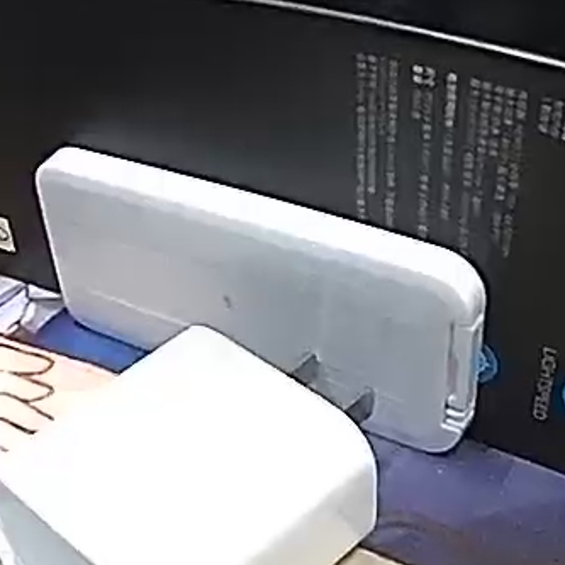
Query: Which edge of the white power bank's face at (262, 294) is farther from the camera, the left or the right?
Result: Left
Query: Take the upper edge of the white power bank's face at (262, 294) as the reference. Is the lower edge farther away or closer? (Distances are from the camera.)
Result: Farther away
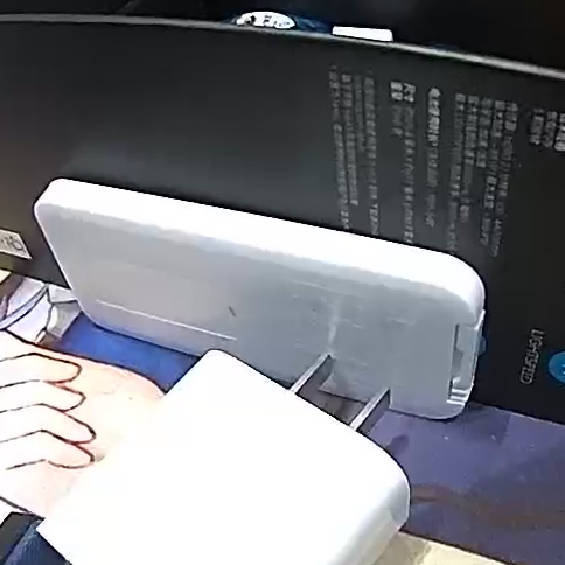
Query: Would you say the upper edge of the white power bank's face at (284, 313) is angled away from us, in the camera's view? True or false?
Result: False
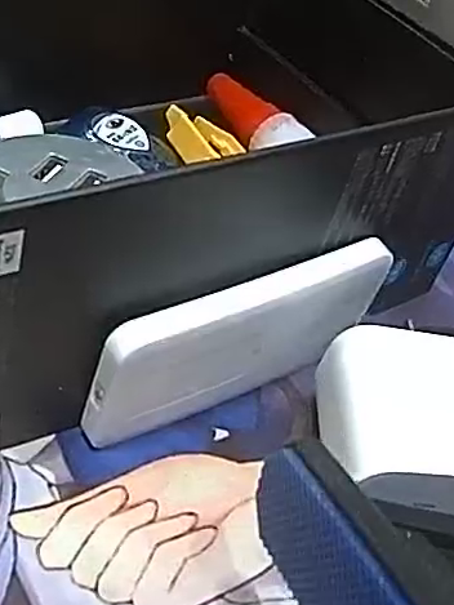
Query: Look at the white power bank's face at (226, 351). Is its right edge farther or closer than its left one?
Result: Farther
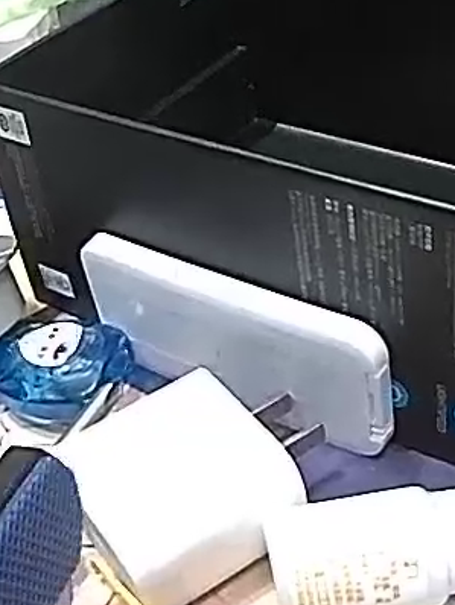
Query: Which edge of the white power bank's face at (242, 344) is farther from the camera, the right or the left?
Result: Left
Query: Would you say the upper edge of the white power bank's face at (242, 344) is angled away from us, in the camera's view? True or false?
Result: False
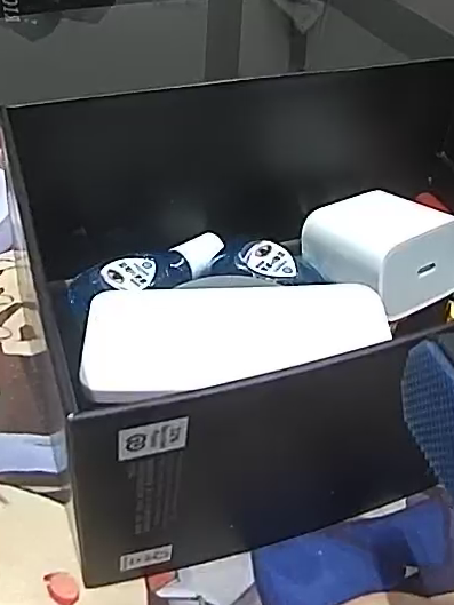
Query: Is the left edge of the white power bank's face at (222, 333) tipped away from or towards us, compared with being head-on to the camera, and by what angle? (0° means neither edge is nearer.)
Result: Towards by 3°
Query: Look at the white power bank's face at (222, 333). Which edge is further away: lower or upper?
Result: Upper
